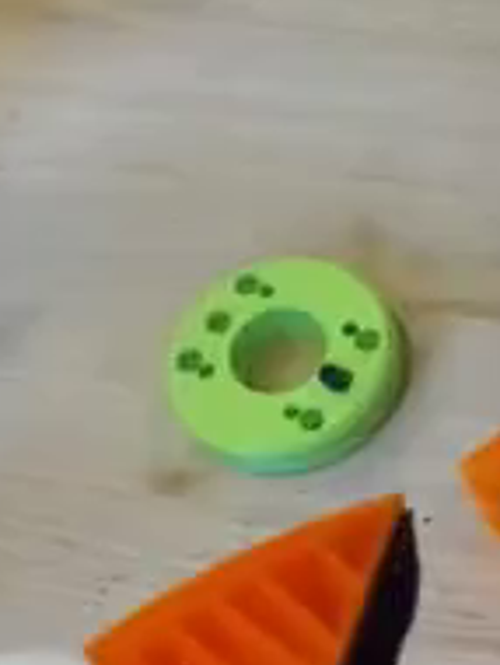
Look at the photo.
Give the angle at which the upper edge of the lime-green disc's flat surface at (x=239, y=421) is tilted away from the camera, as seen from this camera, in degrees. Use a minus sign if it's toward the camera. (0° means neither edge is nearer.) 29
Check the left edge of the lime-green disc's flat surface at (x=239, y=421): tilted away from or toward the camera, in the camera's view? away
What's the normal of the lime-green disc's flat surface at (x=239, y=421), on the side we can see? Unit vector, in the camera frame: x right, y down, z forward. [-0.33, -0.51, -0.79]
